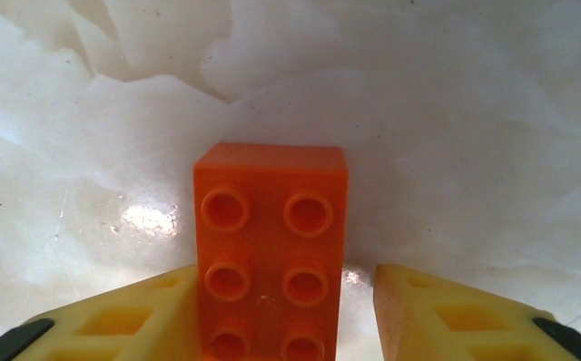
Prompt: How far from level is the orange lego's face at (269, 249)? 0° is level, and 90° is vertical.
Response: 1 degree

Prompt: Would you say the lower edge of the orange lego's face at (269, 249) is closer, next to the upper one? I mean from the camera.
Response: No

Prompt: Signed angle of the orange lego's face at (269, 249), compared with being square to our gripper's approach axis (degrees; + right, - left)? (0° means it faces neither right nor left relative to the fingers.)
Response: -3

